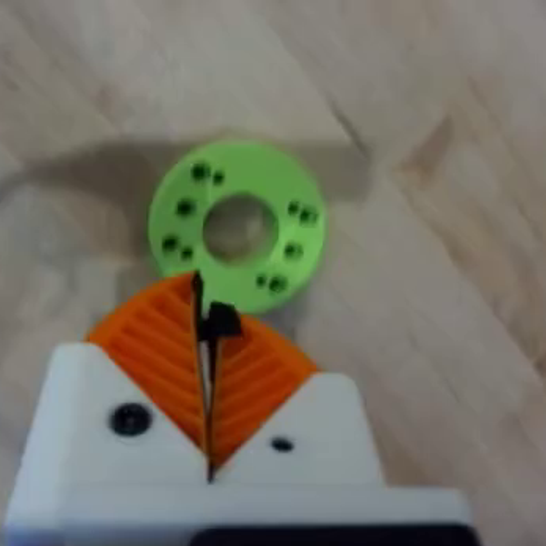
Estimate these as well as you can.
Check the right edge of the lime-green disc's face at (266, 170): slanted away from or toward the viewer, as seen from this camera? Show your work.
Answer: Normal (right, down, forward): [0.24, 0.18, -0.95]
Result: Away from the viewer
